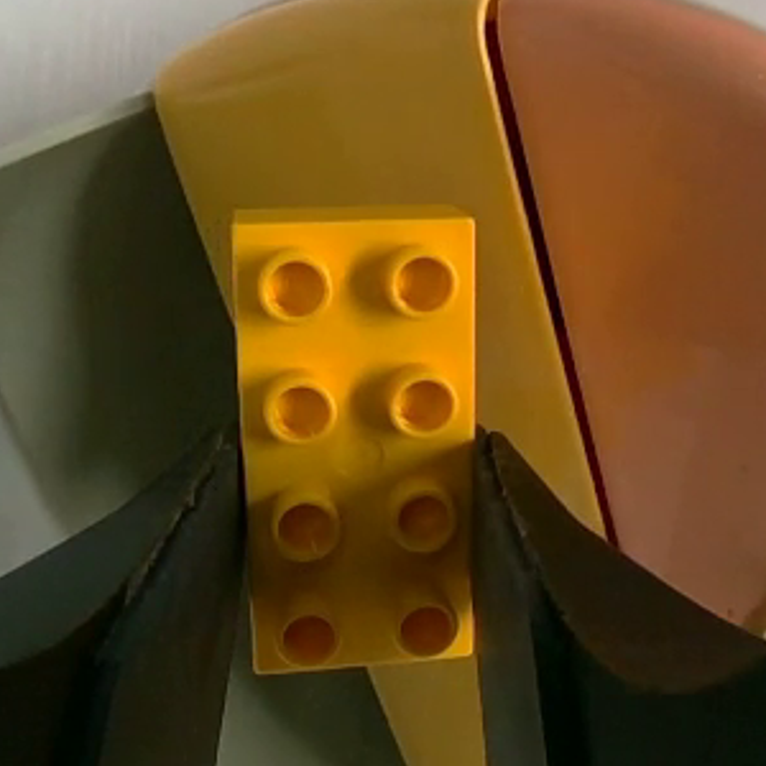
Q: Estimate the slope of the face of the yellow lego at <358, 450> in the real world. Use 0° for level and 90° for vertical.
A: 42 deg
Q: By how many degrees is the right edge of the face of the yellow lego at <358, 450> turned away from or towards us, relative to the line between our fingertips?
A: 6 deg away from us
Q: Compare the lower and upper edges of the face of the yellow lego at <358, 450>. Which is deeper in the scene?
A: the lower edge
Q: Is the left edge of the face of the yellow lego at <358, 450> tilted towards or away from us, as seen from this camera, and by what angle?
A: 4 deg towards us
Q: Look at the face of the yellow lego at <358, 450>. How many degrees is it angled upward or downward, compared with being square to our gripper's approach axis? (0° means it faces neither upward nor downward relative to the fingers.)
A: 41 deg upward
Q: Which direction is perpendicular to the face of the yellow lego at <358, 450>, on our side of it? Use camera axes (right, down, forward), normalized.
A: x=0.09, y=0.21, z=-0.97
